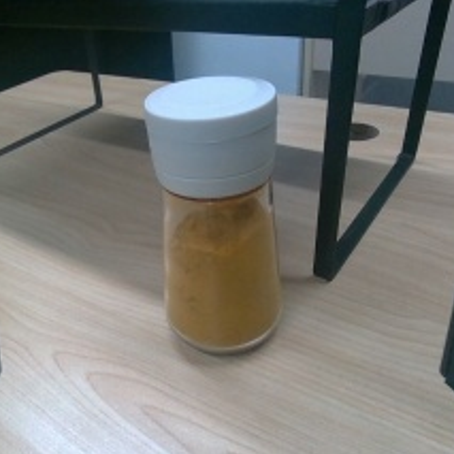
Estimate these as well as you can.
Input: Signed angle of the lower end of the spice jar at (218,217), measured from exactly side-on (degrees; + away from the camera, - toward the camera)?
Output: 35
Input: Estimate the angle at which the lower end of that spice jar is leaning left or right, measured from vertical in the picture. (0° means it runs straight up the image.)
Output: right by 5°
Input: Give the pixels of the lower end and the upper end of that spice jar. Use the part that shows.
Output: (229,352) and (205,77)
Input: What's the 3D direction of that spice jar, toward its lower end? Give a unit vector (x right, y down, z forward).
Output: [0.06, 0.83, 0.55]
